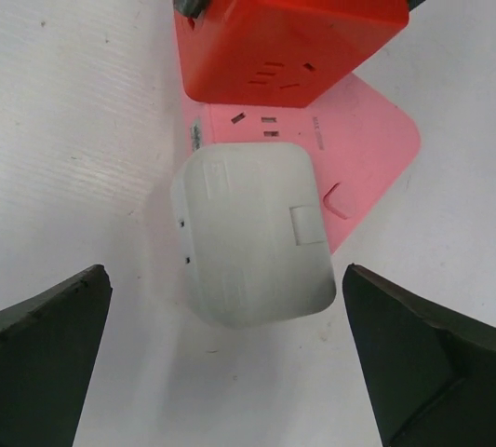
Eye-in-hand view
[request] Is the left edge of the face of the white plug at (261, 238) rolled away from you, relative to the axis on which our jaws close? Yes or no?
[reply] No.
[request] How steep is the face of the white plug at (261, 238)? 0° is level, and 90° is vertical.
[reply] 9 degrees.
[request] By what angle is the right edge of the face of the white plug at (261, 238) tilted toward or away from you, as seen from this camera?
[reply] Away by 26 degrees.
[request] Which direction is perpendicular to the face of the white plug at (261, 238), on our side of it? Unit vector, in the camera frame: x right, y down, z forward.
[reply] [0.41, -0.15, -0.90]
